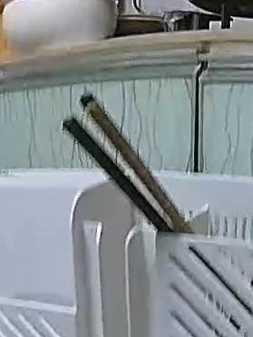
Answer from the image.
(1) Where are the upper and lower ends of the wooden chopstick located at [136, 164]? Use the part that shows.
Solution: [83, 95] and [187, 234]
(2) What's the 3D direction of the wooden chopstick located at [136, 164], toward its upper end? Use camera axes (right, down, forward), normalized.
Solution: (-0.57, -0.76, -0.31)
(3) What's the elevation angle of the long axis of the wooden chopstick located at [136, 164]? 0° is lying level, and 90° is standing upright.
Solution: 54°.
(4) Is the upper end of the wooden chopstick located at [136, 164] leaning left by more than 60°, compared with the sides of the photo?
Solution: No.
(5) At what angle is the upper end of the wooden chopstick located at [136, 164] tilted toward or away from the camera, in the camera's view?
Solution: 19° toward.
